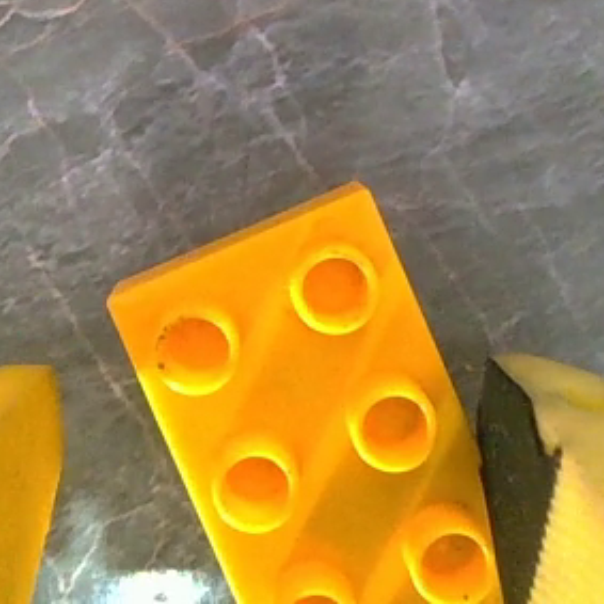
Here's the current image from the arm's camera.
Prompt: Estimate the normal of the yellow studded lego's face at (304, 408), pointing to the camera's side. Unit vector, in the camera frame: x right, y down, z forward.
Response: (0.08, 0.23, -0.97)

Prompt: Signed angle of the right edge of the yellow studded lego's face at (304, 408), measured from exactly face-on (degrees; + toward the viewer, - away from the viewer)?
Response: -5

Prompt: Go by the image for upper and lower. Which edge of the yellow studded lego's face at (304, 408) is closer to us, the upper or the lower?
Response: upper

